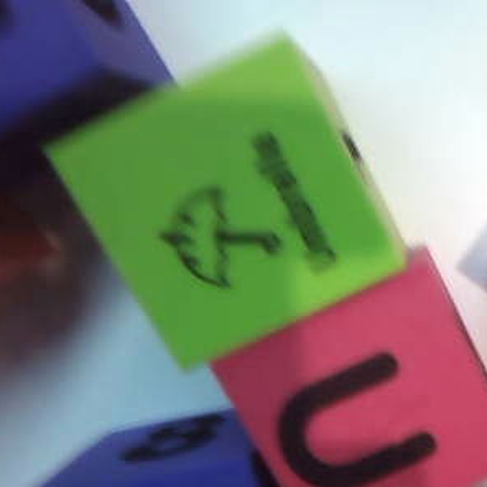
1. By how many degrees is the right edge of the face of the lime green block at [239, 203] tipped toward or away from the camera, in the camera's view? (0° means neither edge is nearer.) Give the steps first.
Normal (right, down, forward): [-0.22, 0.06, -0.97]
Result: Toward the camera by 13°.
